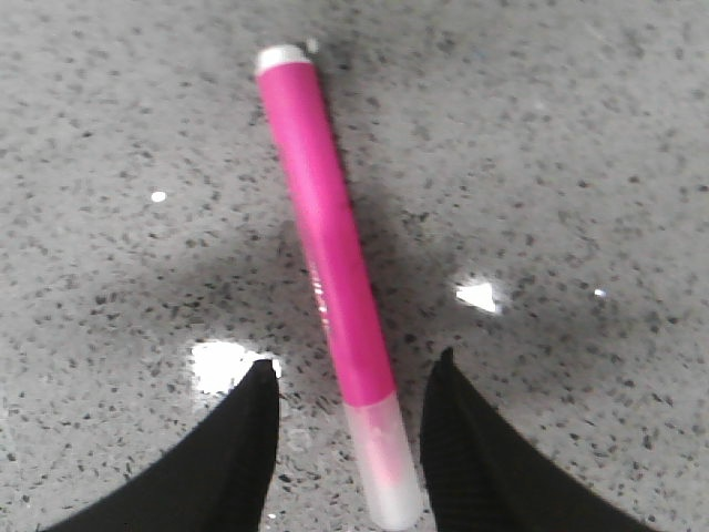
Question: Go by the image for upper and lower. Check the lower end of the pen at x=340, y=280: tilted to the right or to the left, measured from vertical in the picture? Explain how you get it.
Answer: Ends: lower x=404, y=529; upper x=279, y=44
Result: to the right

